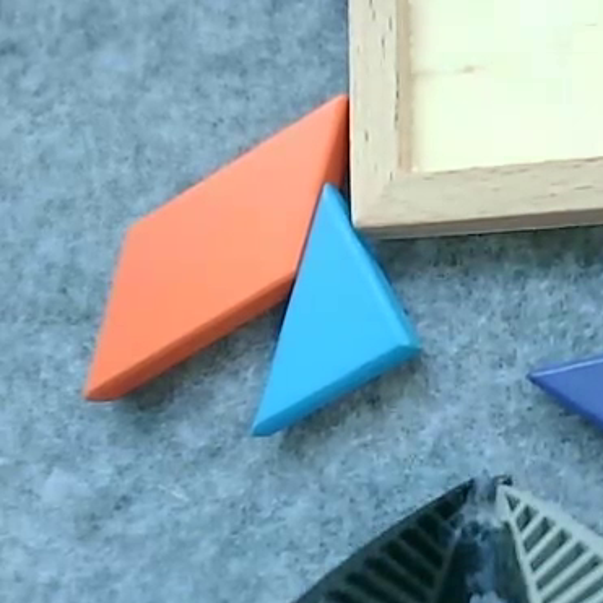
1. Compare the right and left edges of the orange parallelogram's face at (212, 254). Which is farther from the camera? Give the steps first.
Normal (right, down, forward): (-0.45, -0.18, -0.88)
Result: The left edge.
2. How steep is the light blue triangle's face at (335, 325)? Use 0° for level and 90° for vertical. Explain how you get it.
Normal (right, down, forward): (-0.44, -0.17, -0.88)
Up: (-0.44, -0.16, -0.88)
Result: 1 degree.
